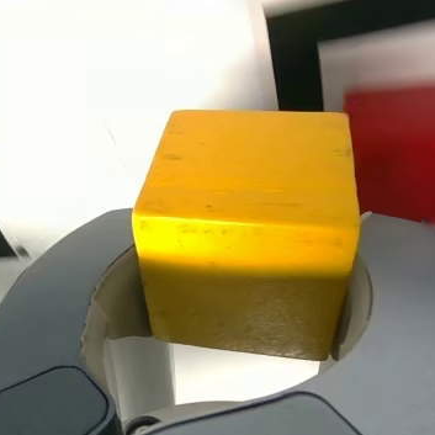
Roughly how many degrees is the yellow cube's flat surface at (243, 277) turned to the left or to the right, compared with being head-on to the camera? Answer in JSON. {"direction": "left", "degrees": 8}
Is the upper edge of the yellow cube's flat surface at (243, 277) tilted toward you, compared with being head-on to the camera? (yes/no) Yes.
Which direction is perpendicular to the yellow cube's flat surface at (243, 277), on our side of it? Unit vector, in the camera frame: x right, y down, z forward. x=-0.14, y=0.55, z=-0.83
